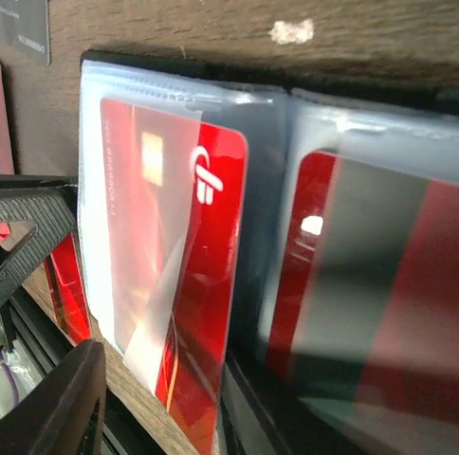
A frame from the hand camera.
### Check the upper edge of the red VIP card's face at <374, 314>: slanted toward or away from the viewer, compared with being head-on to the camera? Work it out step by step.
Normal (right, down, forward): (-0.63, 0.32, -0.71)
Result: Toward the viewer

